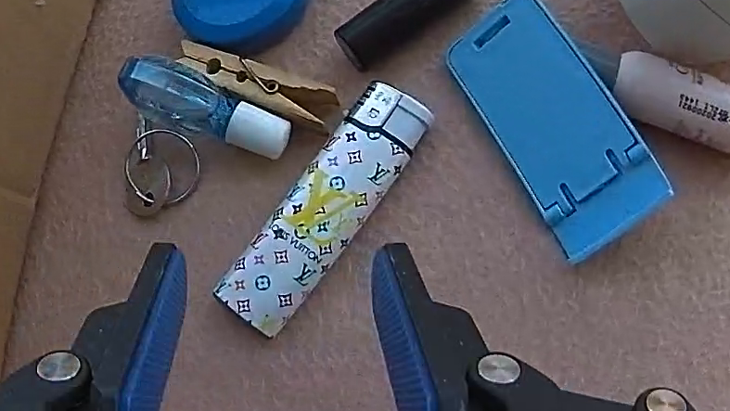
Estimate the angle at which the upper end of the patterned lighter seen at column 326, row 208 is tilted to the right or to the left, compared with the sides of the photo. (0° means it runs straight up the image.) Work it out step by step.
Ends: upper column 408, row 94; lower column 240, row 319
Result: To the right by 37°
